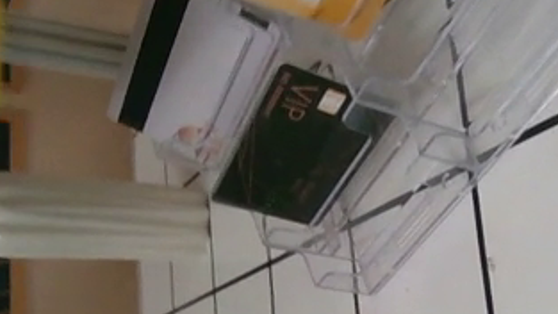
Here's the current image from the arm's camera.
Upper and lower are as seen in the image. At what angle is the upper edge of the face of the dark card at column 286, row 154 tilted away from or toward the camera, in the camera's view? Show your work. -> Normal (right, down, forward): x=-0.10, y=0.65, z=-0.76
Result: Toward by 40 deg
